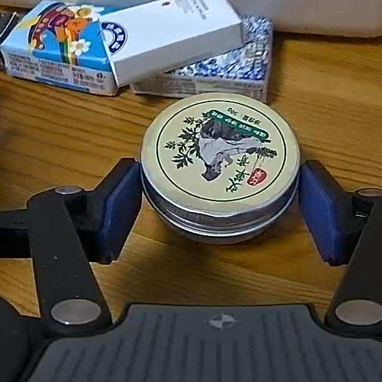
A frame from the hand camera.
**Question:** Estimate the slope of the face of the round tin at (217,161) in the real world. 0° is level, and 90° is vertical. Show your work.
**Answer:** Normal (right, down, forward): [-0.05, -0.54, -0.84]
Up: [-0.07, -0.55, -0.83]
Result: 2°

